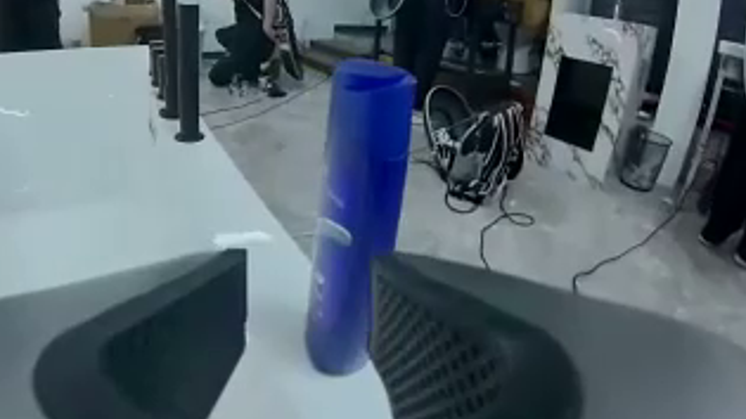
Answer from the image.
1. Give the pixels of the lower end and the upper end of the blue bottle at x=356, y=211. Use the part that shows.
x=321, y=373 and x=380, y=61
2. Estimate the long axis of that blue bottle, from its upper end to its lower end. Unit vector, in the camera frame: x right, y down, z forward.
(-0.17, 0.82, 0.54)
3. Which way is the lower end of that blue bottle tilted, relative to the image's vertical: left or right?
Left
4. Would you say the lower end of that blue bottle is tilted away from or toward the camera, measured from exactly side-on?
Away
